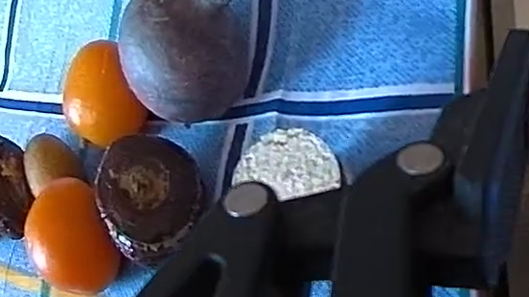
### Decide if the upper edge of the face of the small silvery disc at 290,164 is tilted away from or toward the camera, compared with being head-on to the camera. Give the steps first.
Normal (right, down, forward): [-0.45, -0.43, -0.78]
Result: away

